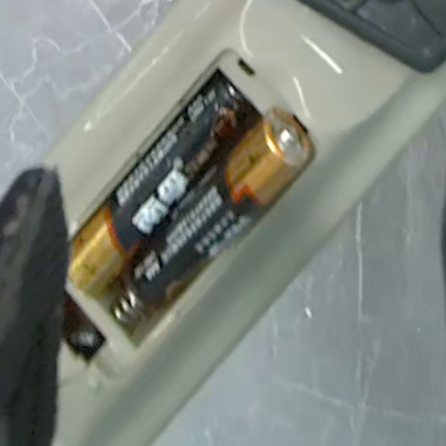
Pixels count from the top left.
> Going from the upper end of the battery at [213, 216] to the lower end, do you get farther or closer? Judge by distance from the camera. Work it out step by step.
Ends: lower [117, 318]; upper [300, 123]
Axis, upper to lower (right, down, forward): x=-0.65, y=0.57, z=0.50
Result: farther
